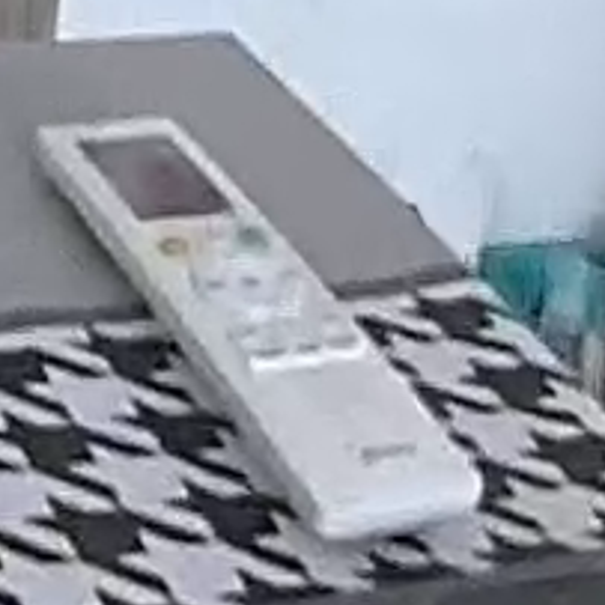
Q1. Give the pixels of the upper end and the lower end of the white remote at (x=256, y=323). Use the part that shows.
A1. (x=69, y=102) and (x=432, y=549)

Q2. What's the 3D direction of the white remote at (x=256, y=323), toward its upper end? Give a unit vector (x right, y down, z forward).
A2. [-0.49, -0.53, 0.70]

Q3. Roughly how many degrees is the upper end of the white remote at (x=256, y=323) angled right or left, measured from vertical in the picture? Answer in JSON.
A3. {"direction": "left", "degrees": 39}

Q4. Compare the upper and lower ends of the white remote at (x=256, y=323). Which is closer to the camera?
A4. the lower end

